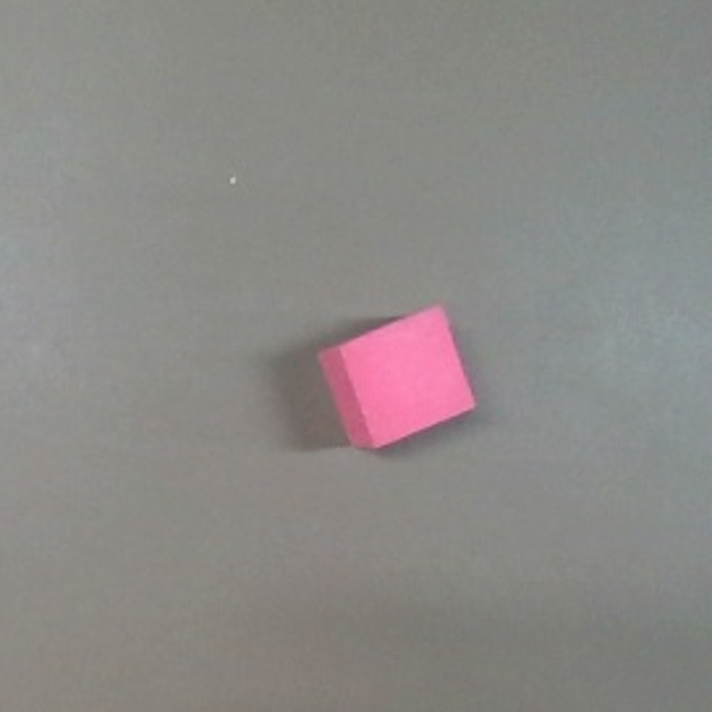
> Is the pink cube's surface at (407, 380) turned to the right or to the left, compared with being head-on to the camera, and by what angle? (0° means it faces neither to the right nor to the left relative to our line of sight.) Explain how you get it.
Normal (right, down, forward): (0.20, -0.06, -0.98)
Result: 14° to the right
